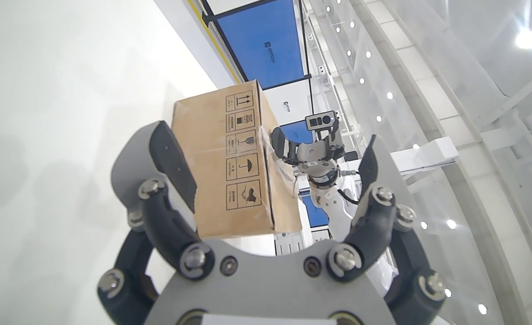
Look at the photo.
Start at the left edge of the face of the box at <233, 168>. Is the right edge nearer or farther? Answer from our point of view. nearer
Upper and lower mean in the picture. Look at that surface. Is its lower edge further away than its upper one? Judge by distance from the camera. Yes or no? no
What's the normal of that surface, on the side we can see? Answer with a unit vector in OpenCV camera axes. x=-0.20, y=-0.25, z=-0.95
